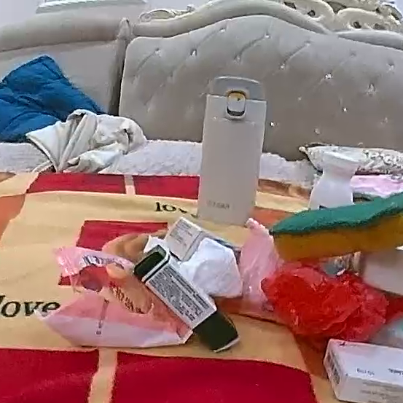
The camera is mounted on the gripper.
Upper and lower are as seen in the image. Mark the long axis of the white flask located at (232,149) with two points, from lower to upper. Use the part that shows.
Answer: (227,223) and (235,77)
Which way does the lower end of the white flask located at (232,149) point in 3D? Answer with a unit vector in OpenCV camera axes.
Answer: (-0.05, 0.95, 0.30)
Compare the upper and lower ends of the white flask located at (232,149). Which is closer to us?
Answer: the upper end
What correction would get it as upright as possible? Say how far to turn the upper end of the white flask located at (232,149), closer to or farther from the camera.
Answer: 0°
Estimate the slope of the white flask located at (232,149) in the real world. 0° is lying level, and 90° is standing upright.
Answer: 87°
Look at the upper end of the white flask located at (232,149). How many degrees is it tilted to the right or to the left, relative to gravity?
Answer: 3° to the left
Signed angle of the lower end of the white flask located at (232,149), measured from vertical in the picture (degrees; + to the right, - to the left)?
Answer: -3
